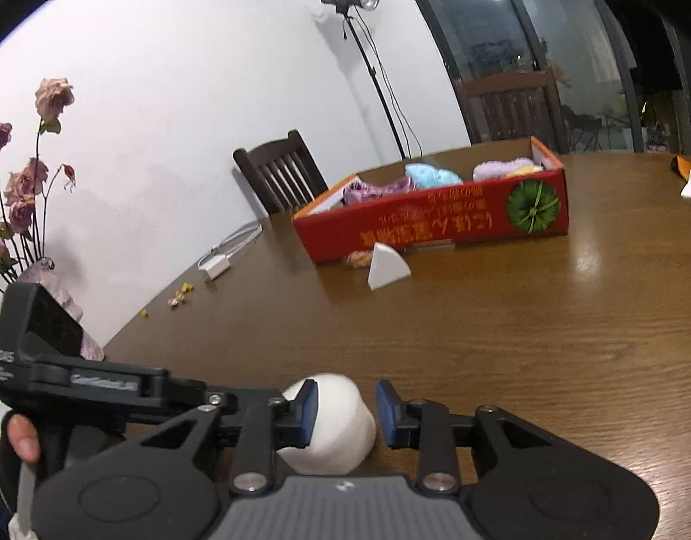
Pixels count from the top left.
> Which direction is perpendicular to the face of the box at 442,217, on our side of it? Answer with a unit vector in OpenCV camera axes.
[-0.38, 0.53, -0.76]
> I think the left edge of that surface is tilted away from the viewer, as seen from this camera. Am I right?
yes
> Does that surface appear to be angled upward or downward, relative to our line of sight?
down
